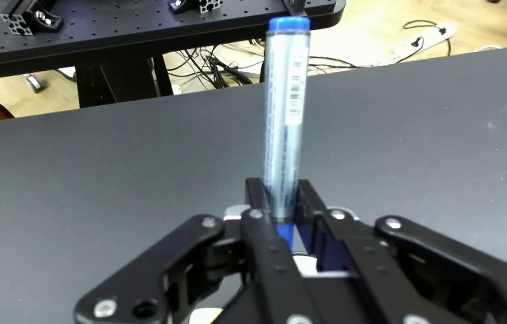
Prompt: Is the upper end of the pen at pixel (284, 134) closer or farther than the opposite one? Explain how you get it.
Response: Ends: upper (287, 16); lower (280, 245)
Axis, lower to upper (right, down, forward): [0.00, -0.95, -0.32]
Result: Closer.

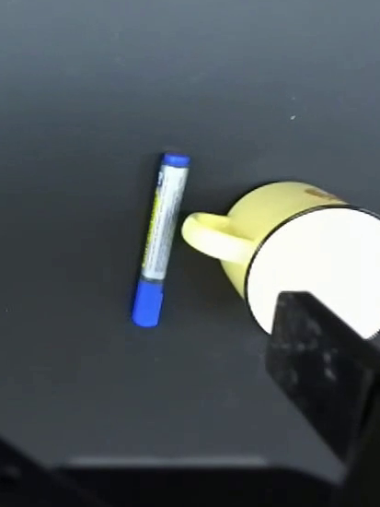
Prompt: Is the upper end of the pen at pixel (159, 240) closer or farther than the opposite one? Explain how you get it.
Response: Ends: upper (176, 153); lower (142, 326)
Axis, lower to upper (right, down, forward): [0.19, -0.92, -0.34]
Result: Closer.

